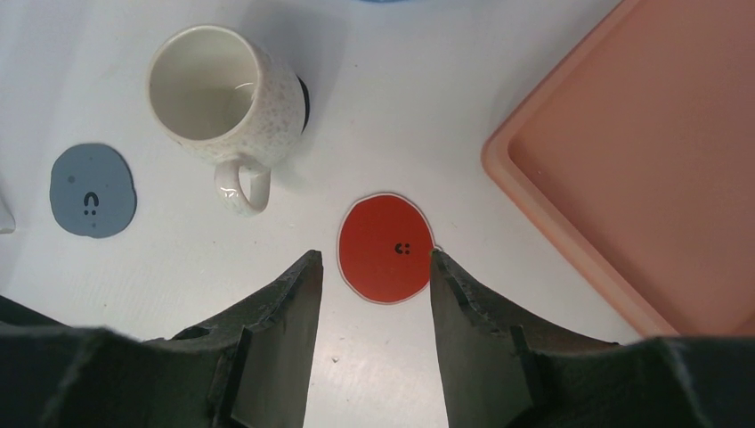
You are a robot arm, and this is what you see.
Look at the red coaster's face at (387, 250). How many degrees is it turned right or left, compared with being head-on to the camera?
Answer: 6 degrees left.
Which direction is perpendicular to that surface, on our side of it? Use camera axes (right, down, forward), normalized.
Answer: x=-0.12, y=-0.02, z=-0.99
